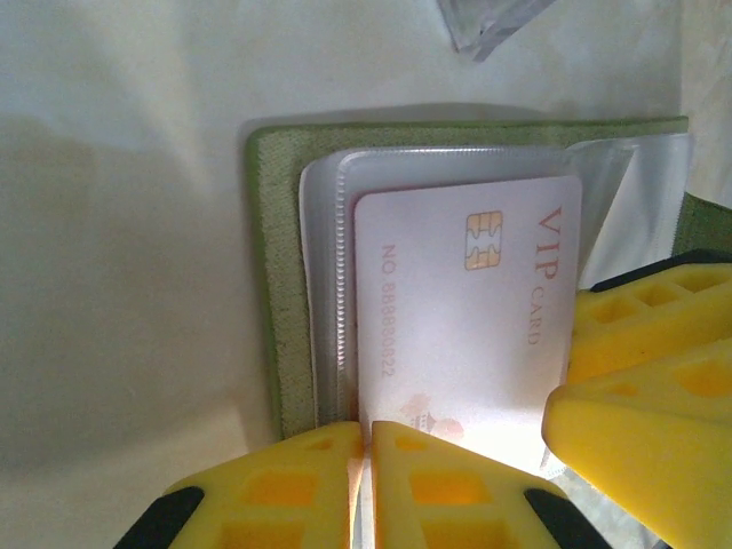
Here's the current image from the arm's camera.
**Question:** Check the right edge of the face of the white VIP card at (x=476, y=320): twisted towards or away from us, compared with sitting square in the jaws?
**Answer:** Away.

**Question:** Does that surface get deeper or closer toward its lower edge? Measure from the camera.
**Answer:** Deeper.

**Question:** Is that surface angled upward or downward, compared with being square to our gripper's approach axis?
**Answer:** Up.

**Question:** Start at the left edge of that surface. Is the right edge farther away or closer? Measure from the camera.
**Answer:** Farther away.

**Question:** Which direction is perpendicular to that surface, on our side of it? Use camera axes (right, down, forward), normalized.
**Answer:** [0.44, 0.27, -0.86]

